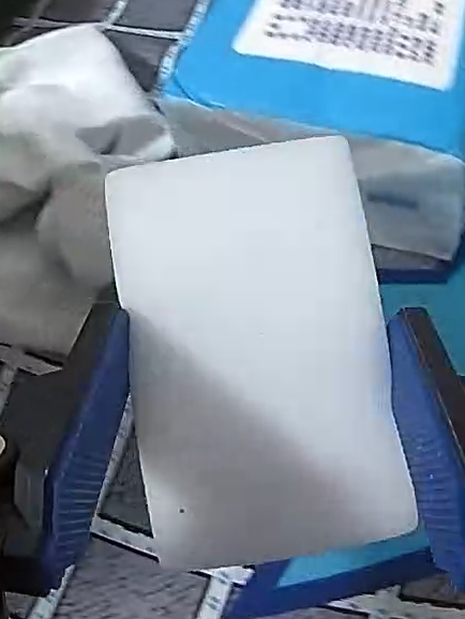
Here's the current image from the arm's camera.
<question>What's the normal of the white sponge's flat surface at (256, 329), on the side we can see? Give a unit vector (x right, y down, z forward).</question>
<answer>(-0.12, -0.22, -0.97)</answer>
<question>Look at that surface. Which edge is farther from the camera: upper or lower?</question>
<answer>Upper</answer>
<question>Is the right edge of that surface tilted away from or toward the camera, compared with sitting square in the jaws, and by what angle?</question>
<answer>Toward by 5 degrees</answer>
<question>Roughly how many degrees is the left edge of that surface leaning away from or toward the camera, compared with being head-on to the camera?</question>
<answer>Away by 5 degrees</answer>
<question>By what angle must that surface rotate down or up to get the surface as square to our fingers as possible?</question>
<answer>Turn it down by 41 degrees</answer>
